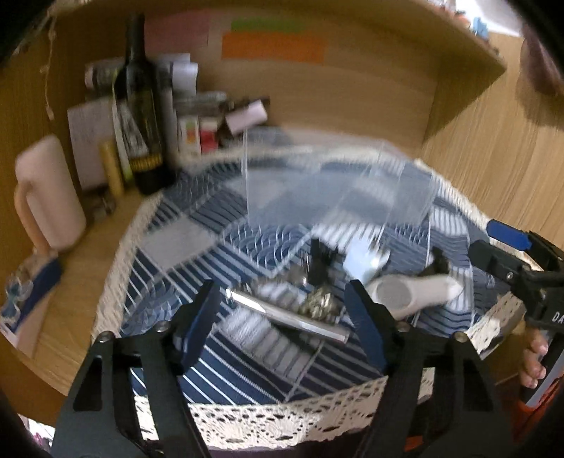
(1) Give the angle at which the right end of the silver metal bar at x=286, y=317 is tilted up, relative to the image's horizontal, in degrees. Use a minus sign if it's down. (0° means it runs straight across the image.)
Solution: -21
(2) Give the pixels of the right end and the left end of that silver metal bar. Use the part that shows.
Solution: x=348, y=338 and x=225, y=291
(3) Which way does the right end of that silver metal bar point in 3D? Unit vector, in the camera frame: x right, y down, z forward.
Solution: (0.93, 0.35, -0.14)
